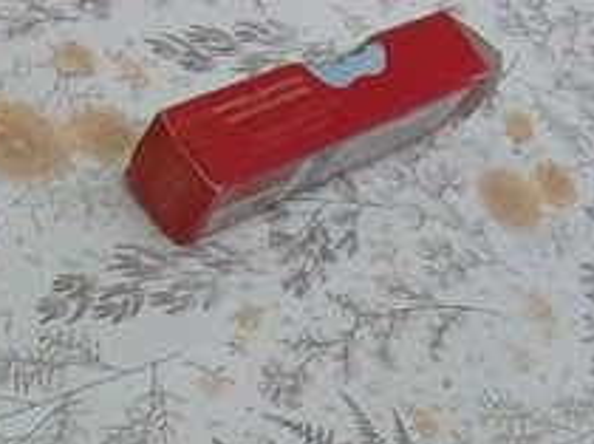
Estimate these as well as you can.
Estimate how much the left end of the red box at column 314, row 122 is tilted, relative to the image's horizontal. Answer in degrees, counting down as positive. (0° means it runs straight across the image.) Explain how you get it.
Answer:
Ends: left column 136, row 197; right column 496, row 46
Result: 23
